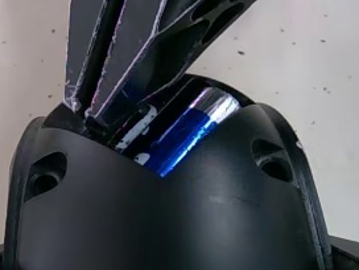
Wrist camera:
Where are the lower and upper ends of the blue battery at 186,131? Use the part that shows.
147,172 and 227,89
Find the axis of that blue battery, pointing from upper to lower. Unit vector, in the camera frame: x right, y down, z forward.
[-0.62, 0.63, -0.47]
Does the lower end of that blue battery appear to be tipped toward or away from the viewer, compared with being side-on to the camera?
toward
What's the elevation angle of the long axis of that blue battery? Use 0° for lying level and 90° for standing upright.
1 degree
